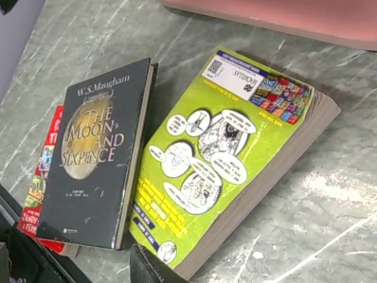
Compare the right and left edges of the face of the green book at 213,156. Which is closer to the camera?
right
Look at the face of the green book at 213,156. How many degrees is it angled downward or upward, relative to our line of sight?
up by 24 deg
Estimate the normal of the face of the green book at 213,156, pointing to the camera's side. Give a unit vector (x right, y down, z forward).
(-0.58, -0.36, -0.73)
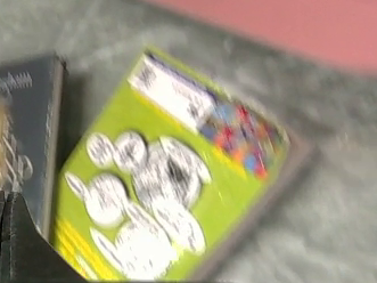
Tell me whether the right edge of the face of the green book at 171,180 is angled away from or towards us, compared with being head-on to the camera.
towards
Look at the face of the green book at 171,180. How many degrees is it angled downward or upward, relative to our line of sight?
up by 7 deg
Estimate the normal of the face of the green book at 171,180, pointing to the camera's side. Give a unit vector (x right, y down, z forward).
(-0.43, -0.17, -0.88)
